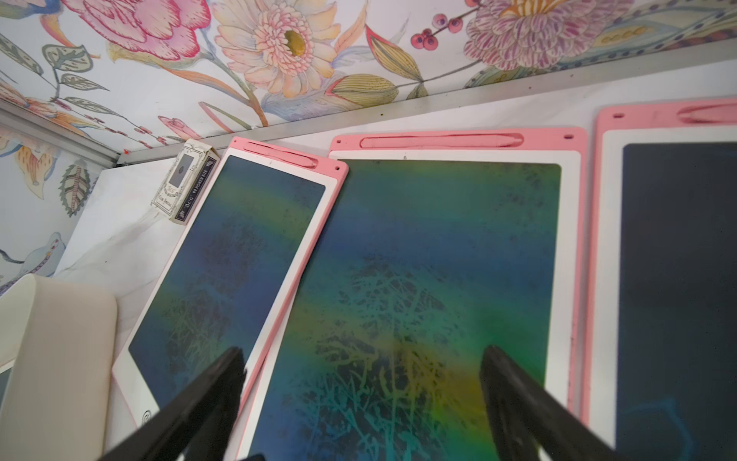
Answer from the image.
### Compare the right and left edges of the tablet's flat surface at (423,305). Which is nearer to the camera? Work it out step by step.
Normal (right, down, forward): (-0.39, -0.31, -0.86)
Result: the right edge

